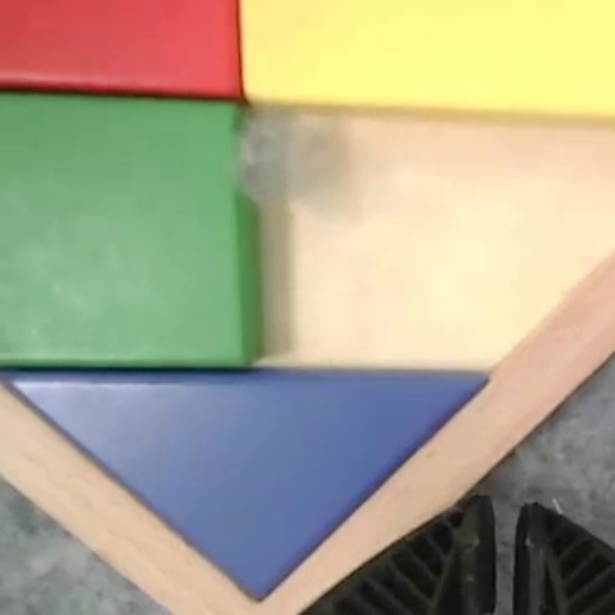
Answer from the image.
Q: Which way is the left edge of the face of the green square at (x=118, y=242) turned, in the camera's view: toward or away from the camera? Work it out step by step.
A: Normal (right, down, forward): [-0.18, 0.02, -0.98]
Result: Away from the camera
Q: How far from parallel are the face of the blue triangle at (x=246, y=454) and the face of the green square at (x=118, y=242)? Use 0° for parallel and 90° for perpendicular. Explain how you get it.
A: Normal (right, down, forward): [-0.19, 0.01, -0.98]
Other normal: [-0.18, 0.02, -0.98]
Result: 1 degree
